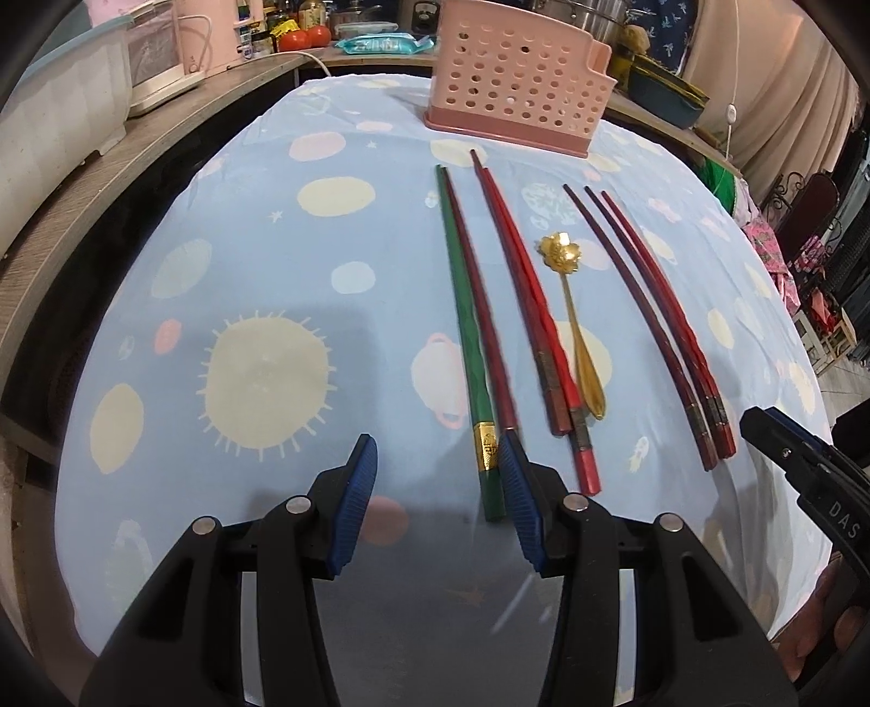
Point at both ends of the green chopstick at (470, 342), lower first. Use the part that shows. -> (495, 520) and (438, 165)
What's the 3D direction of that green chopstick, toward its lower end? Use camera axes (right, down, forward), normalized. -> [0.09, 0.87, -0.48]
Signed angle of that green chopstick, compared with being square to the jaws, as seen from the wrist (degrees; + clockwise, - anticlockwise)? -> -7
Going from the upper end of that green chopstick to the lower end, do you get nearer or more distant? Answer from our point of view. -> nearer
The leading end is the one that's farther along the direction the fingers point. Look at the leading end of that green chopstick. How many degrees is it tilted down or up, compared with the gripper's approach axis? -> up by 45°
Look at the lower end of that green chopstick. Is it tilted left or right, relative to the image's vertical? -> right
